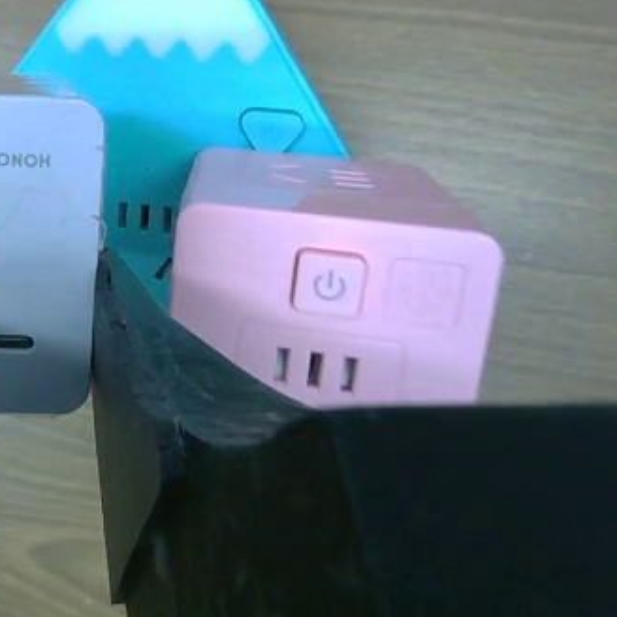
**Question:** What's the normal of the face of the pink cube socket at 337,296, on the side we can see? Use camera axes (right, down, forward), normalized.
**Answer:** [0.07, 0.38, -0.92]

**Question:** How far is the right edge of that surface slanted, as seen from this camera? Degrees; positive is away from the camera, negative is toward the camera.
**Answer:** 7

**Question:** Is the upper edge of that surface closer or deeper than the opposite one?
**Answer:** closer

